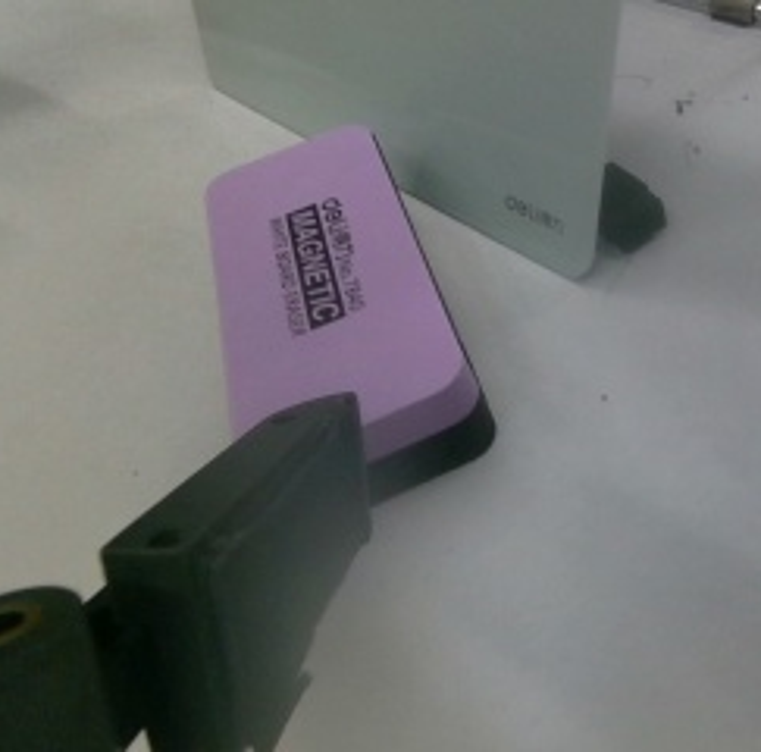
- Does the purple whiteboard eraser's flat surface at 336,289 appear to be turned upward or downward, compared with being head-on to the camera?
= Upward
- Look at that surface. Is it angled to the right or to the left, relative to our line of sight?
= To the left
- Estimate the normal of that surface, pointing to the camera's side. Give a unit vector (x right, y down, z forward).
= x=-0.38, y=-0.58, z=-0.72
